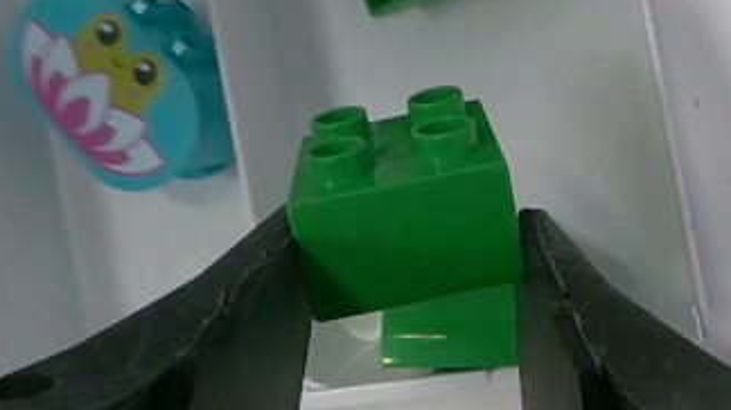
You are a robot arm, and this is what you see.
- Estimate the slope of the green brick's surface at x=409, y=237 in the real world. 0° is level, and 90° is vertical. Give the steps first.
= Normal (right, down, forward): [-0.02, 0.38, -0.93]
Up: [-0.33, 0.15, -0.93]
Result: 22 degrees
